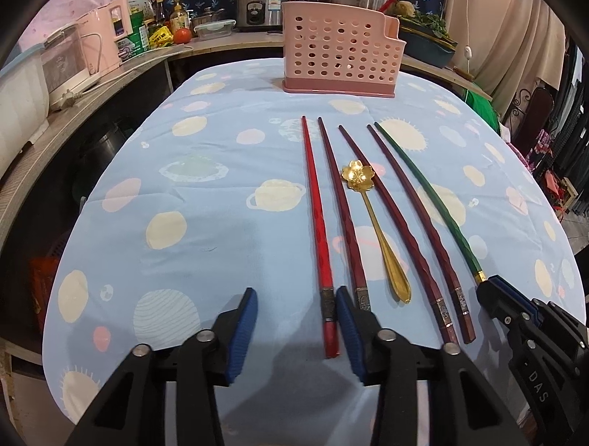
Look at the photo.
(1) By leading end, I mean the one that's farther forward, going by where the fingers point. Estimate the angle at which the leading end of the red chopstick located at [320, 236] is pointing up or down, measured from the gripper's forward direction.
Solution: up by 42°
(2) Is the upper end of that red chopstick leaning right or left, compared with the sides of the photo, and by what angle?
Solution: left by 7°
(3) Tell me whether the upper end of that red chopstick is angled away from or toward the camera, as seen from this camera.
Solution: away
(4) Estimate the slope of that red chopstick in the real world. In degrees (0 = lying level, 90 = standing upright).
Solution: 0°
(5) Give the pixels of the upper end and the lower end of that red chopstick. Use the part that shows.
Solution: [303, 116] and [333, 357]
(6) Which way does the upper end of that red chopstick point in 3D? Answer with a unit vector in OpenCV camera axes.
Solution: [-0.04, -0.81, 0.58]
